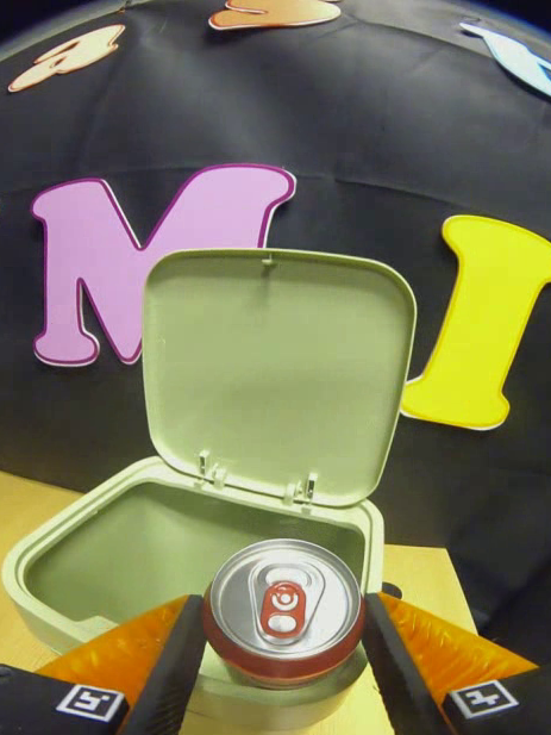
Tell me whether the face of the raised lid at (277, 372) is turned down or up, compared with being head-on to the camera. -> Down
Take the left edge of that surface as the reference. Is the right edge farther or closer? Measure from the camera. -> Closer
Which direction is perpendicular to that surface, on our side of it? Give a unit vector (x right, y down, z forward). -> [-0.32, 0.25, -0.91]
